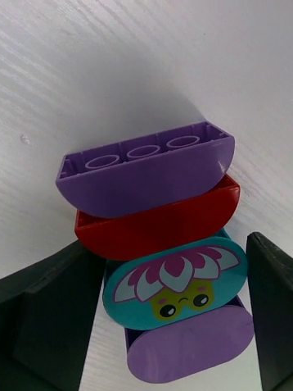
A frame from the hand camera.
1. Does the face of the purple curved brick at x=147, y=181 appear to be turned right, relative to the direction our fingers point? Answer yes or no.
Yes
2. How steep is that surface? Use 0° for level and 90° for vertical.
2°
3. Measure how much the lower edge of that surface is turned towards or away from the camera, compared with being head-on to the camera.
22° away from the camera
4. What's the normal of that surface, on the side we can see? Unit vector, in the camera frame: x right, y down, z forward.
x=0.13, y=0.41, z=-0.90
